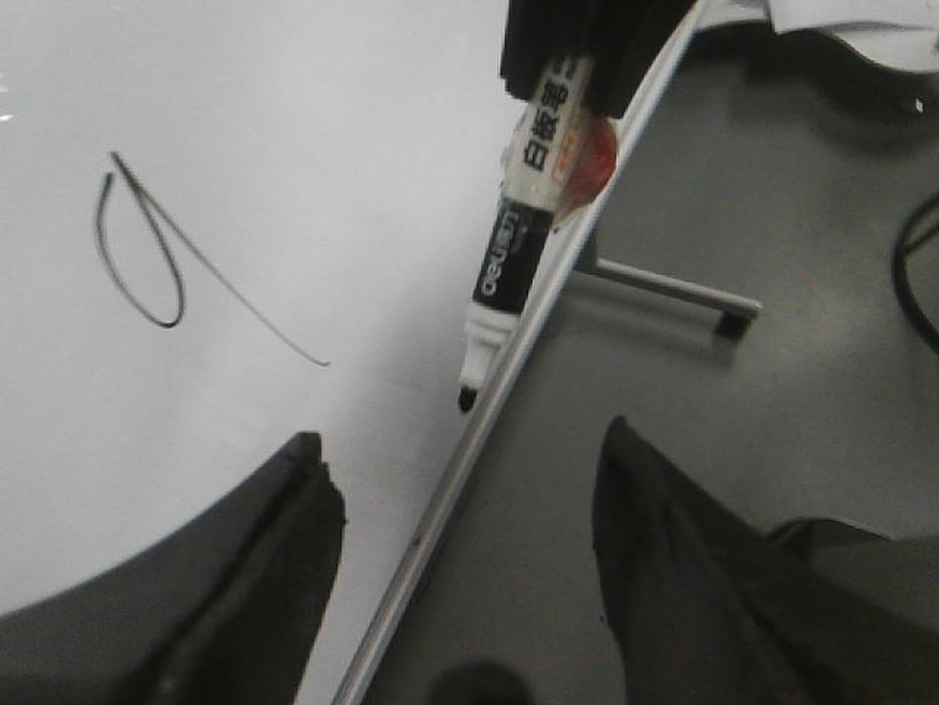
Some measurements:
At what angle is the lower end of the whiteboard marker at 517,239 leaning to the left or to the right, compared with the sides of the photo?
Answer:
18° to the left.
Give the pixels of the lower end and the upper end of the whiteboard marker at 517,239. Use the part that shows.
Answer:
462,410 and 577,55
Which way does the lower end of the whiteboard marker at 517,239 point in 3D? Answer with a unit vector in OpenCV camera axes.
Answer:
[-0.30, 0.92, 0.25]
